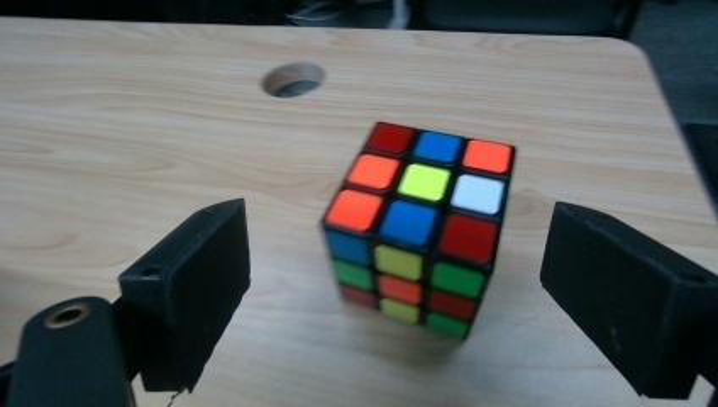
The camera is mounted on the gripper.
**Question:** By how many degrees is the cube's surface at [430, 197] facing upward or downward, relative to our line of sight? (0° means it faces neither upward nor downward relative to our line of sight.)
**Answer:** upward by 39 degrees

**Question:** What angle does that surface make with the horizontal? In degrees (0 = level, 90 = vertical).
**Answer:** 2 degrees

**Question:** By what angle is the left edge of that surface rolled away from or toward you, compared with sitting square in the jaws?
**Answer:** away from me by 6 degrees

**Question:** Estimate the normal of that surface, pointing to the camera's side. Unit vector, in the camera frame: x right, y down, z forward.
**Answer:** [-0.09, -0.62, -0.78]

